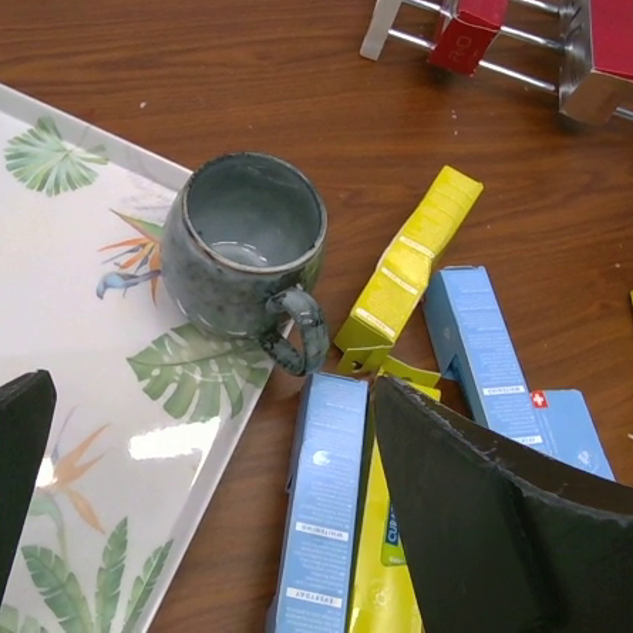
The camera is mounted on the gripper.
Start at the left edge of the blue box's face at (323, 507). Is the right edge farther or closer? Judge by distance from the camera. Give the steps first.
Normal (right, down, forward): x=0.20, y=-0.45, z=-0.87
Result: farther
